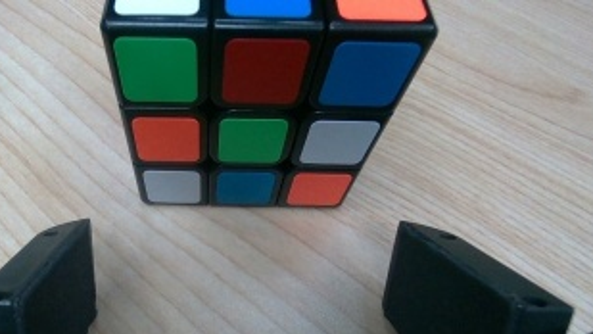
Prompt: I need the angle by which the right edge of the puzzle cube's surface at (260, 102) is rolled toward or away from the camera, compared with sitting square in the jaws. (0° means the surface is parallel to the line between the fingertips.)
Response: Toward the camera by 1 degree

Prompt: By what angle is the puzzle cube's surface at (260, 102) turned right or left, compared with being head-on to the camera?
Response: Right by 5 degrees

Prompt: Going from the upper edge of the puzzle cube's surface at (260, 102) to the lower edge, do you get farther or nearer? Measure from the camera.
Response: Farther

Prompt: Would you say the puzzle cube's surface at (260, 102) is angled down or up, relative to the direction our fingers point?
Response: Down

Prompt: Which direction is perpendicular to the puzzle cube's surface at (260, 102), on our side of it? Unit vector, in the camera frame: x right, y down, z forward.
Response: (0.11, 0.79, -0.60)

